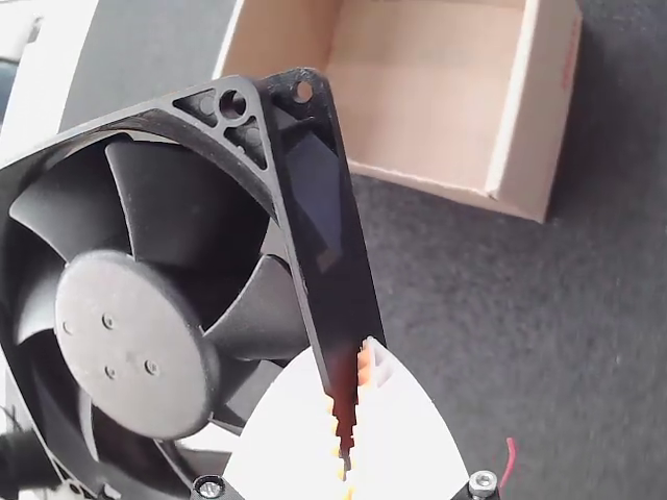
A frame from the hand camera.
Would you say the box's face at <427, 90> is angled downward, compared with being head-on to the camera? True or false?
False

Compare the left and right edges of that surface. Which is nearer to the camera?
The right edge

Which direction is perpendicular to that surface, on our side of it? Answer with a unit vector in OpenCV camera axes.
[-0.56, -0.07, -0.83]

